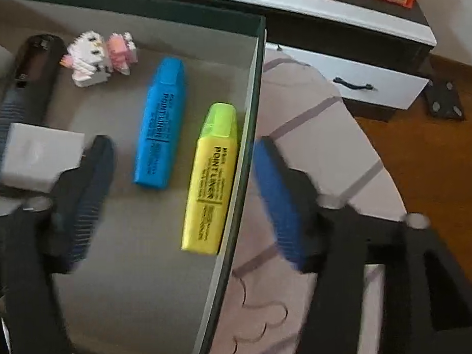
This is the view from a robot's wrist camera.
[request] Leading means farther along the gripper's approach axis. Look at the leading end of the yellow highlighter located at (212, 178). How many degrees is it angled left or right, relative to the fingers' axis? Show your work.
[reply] Ends: upper (223, 103); lower (199, 253)
Axis, lower to upper (right, down, forward): (0.10, -0.94, 0.31)
Fingers: (-0.16, -0.58, 0.80)
Result: right by 13 deg
